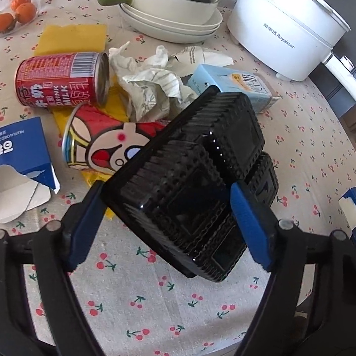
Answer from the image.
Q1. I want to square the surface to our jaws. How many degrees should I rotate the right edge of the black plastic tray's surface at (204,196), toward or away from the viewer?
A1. Turn it toward the viewer by 36°

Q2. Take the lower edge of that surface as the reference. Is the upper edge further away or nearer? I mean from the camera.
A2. Nearer

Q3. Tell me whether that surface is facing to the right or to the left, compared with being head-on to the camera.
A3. Right

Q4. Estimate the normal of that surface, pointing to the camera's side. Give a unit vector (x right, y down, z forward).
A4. [0.63, 0.18, -0.76]

